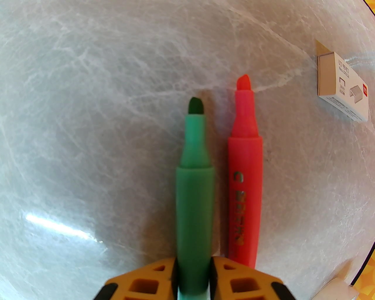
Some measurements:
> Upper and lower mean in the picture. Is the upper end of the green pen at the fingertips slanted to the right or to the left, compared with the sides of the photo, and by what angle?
1 degree to the right
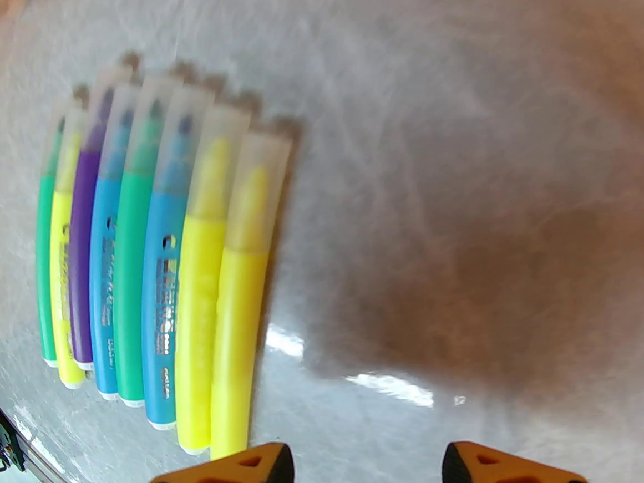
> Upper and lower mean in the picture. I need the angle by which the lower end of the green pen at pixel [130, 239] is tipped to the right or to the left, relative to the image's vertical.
5 degrees to the left
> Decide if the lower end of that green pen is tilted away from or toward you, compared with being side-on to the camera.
away from me
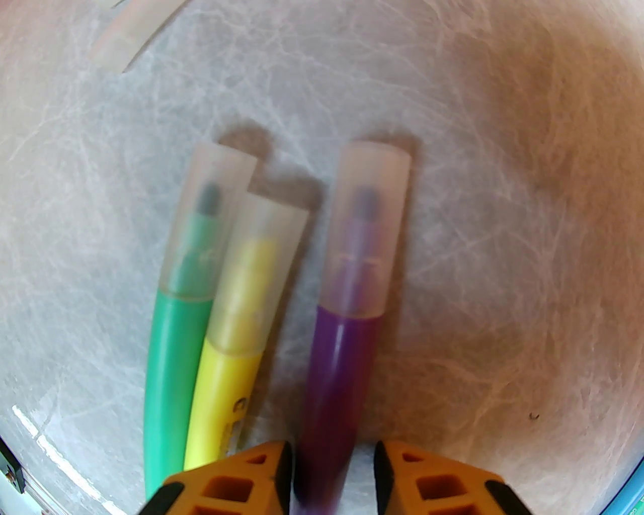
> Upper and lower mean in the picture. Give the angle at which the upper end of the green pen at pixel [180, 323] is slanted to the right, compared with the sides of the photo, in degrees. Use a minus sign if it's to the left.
10
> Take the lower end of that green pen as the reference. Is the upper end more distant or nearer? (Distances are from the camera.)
nearer
